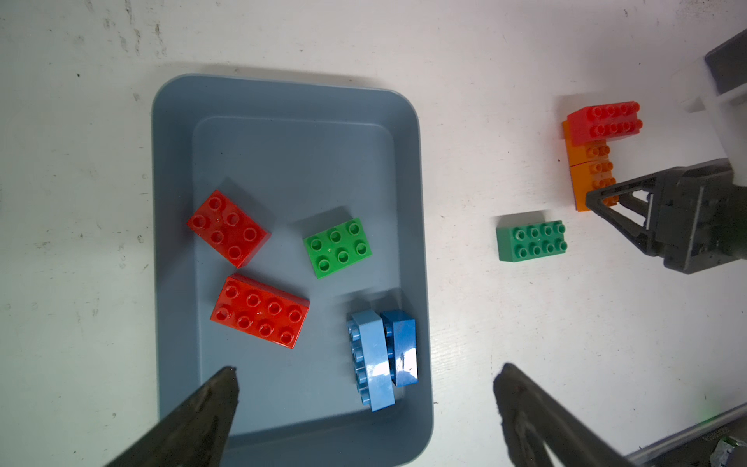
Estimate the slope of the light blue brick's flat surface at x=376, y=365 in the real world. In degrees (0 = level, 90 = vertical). 1°
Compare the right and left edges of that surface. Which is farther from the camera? The right edge
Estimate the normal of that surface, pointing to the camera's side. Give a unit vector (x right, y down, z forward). (0.22, -0.02, -0.97)
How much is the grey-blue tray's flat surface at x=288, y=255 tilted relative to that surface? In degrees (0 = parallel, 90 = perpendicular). 1°
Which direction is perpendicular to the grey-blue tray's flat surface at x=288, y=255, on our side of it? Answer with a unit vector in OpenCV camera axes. (0.24, -0.03, -0.97)
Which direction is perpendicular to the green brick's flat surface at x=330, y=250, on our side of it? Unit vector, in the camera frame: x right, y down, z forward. (0.27, -0.04, -0.96)
